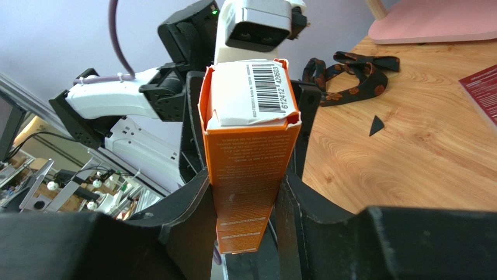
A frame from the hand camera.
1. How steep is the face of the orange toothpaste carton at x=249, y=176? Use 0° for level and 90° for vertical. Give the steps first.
Normal (right, down, forward): (0.10, 0.75, -0.65)
Up: (-0.66, -0.62, -0.43)
Result: 75 degrees
